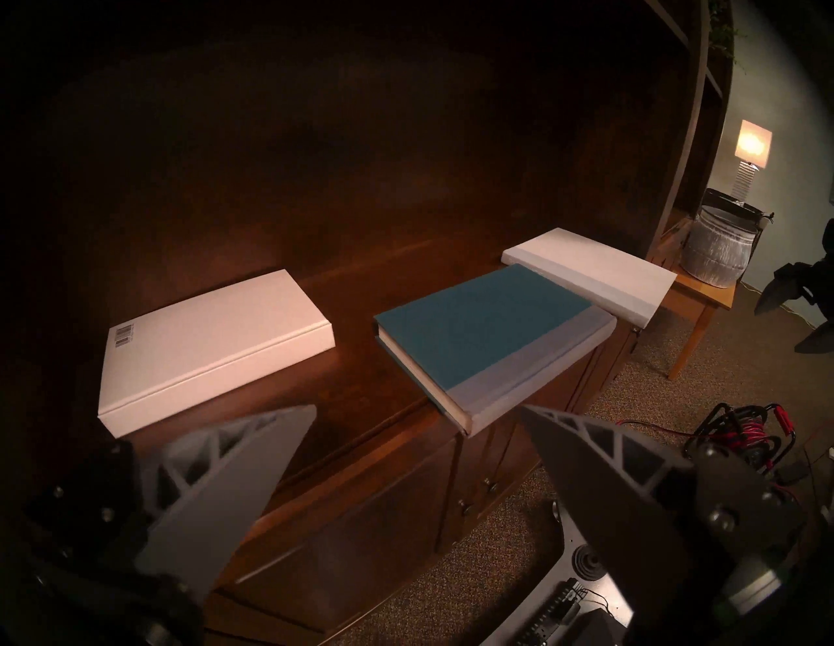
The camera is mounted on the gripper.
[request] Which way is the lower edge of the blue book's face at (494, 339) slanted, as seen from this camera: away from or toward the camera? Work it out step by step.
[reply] Normal (right, down, forward): x=0.03, y=-0.78, z=-0.62
Result: Toward.
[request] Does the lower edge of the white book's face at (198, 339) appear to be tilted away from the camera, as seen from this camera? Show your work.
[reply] Normal (right, down, forward): x=0.02, y=-0.80, z=-0.60
Result: No.
